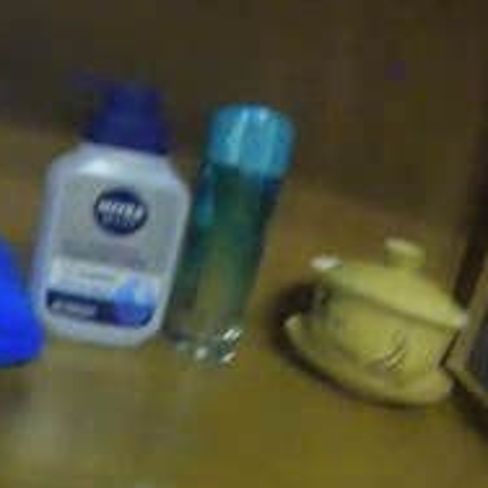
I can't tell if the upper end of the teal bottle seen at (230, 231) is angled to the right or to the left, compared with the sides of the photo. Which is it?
To the right

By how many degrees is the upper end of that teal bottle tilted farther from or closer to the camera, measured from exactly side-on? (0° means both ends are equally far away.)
Closer to the camera by 13 degrees

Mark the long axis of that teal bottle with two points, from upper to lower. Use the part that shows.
(258, 105) and (194, 358)

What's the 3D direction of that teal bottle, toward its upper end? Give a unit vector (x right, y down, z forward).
x=0.27, y=-0.93, z=-0.24

